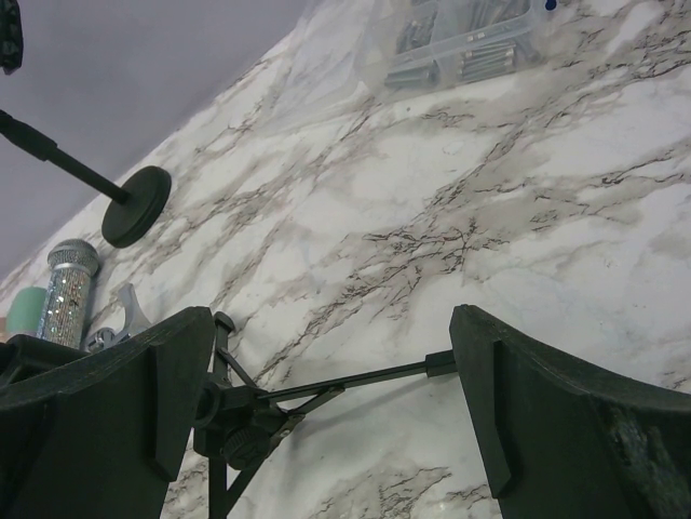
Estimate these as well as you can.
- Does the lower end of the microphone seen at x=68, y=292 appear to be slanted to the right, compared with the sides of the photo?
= nope
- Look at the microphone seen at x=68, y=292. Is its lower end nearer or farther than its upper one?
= nearer
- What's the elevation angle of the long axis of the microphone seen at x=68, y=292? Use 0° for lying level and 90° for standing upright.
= 2°
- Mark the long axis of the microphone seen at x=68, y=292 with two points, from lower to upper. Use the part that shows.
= x=57, y=347 and x=79, y=239
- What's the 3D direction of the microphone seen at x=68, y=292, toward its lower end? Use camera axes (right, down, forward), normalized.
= x=0.20, y=0.80, z=-0.57
